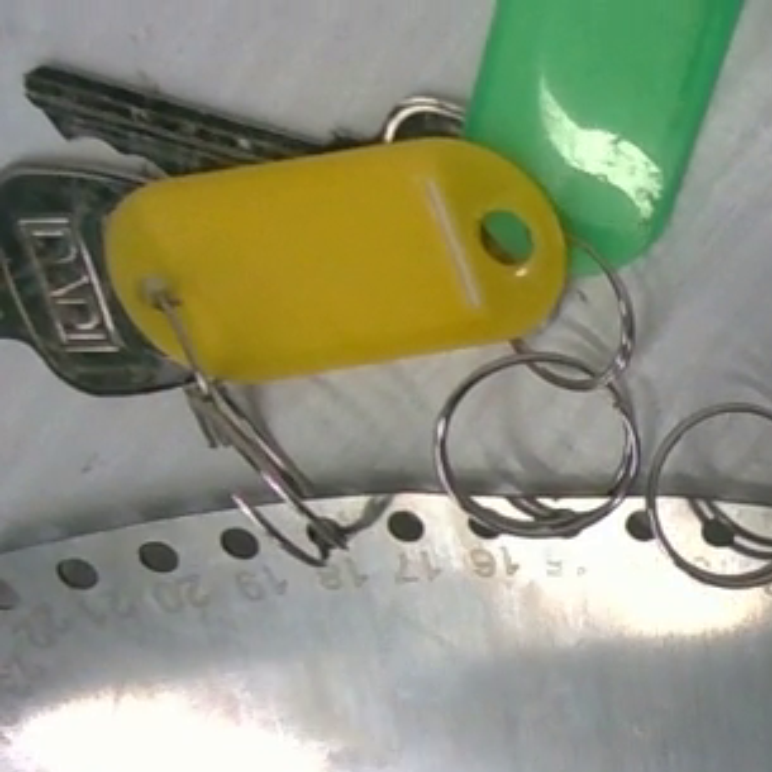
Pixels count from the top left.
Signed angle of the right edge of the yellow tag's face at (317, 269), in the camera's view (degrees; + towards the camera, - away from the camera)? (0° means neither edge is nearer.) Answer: 28
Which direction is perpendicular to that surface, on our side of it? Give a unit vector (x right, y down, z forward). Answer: [-0.42, 0.25, -0.87]
